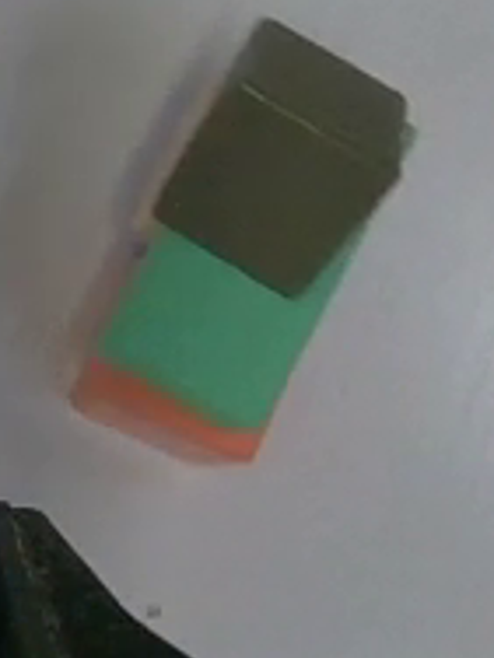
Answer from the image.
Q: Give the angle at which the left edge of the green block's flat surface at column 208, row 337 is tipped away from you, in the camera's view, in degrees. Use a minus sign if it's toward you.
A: -13
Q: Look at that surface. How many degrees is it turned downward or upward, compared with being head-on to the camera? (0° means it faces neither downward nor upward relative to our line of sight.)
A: upward by 2°
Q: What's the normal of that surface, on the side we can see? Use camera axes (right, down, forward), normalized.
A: x=0.26, y=-0.03, z=-0.97
